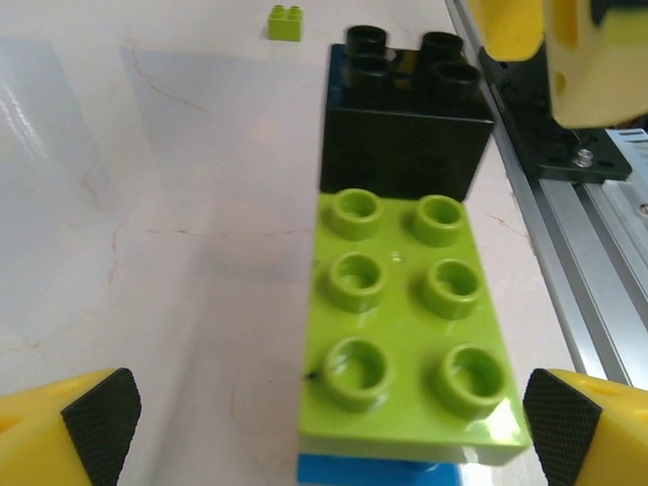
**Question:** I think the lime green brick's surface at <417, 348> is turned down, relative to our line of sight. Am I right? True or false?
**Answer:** false

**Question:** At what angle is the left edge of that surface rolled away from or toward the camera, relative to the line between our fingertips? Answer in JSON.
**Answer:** {"direction": "toward", "degrees": 4}

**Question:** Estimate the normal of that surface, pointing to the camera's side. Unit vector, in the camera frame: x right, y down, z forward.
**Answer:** (0.05, -0.64, -0.77)

